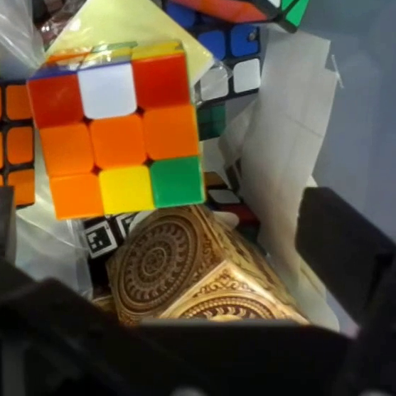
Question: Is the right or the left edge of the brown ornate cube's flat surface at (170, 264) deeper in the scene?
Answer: the left edge

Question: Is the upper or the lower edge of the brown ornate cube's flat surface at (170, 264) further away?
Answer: the upper edge

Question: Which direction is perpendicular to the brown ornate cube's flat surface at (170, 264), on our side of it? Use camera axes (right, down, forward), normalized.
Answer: (-0.62, -0.52, -0.58)

